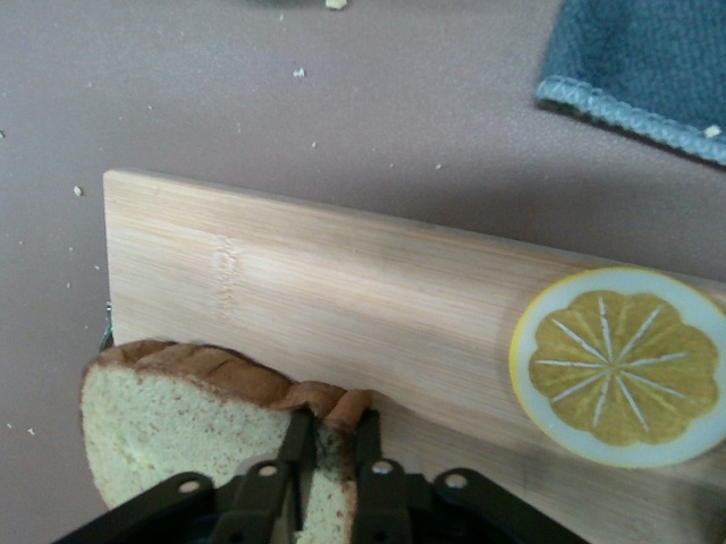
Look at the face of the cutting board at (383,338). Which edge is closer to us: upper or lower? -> The upper edge.
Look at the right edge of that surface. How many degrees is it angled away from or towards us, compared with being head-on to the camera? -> 22° towards us.
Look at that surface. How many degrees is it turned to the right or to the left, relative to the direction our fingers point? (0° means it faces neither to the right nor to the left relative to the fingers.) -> 24° to the left.
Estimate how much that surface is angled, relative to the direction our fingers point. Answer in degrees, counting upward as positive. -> -6
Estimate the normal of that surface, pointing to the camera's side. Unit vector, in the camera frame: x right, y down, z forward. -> x=-0.40, y=0.20, z=-0.89
